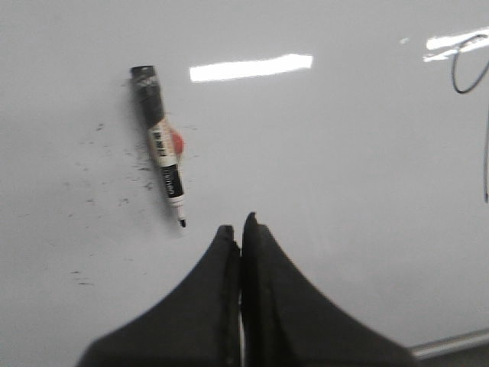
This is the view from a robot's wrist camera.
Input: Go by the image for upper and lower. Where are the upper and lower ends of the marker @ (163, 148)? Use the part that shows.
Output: (141, 66) and (183, 227)
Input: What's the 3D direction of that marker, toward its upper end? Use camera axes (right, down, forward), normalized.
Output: [-0.19, -0.92, -0.33]
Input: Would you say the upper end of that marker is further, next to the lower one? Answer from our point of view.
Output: Nope.
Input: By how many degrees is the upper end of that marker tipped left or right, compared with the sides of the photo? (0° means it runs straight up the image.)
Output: Left by 15 deg.
